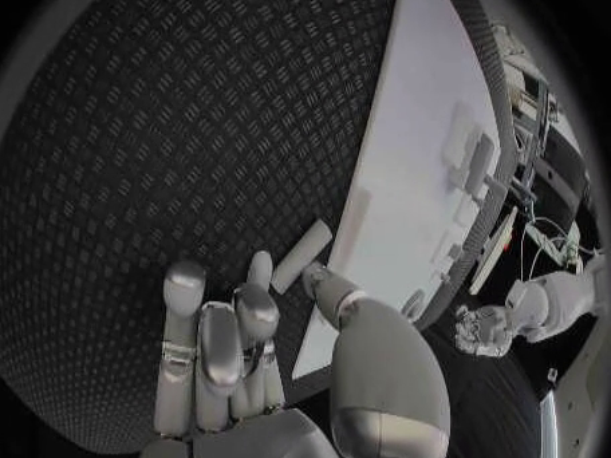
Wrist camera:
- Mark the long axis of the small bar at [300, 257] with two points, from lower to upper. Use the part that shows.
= [272, 287] and [328, 226]
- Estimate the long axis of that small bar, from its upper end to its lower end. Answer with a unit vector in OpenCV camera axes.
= x=-0.75, y=0.67, z=0.00
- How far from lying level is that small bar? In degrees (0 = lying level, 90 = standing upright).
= 3°.
